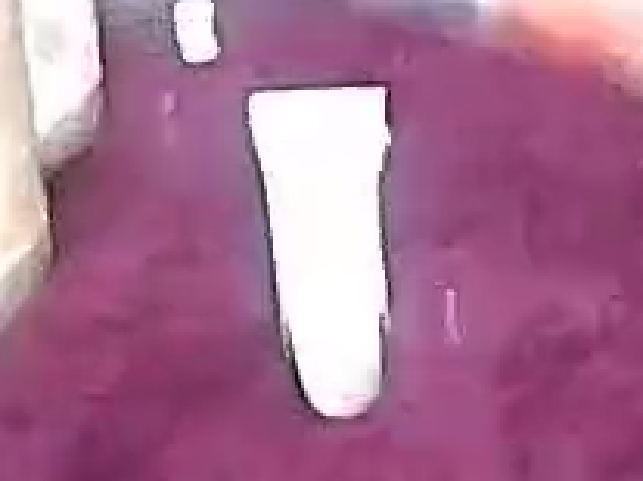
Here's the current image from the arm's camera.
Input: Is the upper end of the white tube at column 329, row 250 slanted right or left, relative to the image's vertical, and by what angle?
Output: Left by 2°
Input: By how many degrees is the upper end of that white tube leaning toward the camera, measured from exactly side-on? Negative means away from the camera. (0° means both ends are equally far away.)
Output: -62
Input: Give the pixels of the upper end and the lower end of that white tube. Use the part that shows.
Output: column 326, row 78 and column 338, row 423
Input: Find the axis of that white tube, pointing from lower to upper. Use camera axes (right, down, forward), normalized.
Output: x=-0.05, y=-0.48, z=0.88
